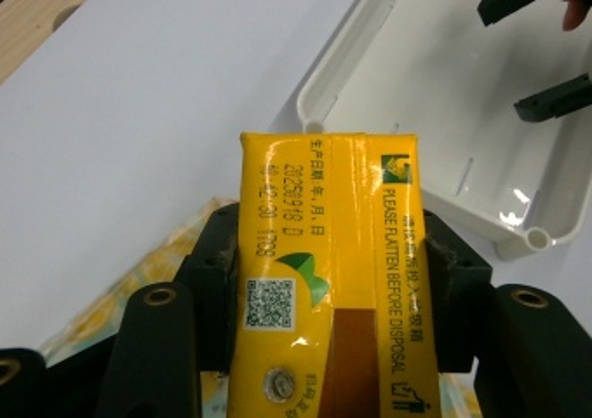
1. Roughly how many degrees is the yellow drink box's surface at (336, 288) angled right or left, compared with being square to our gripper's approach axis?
2° right
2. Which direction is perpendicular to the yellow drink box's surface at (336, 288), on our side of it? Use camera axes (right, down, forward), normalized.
[0.04, -0.31, -0.95]
